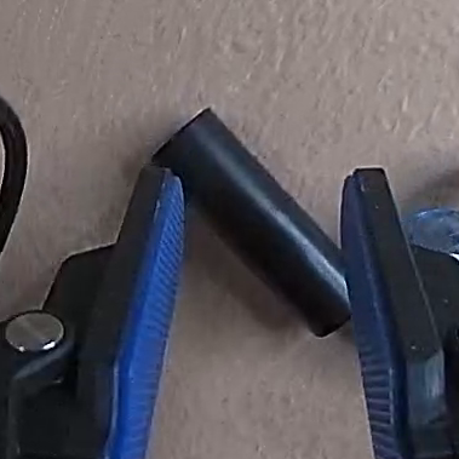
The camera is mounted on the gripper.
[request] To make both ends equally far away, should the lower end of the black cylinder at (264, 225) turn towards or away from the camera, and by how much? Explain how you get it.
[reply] Ends: lower (349, 321); upper (182, 126)
Axis, upper to lower (right, down, forward): [0.64, 0.76, 0.08]
Result: Turn it towards the camera by 6 deg.
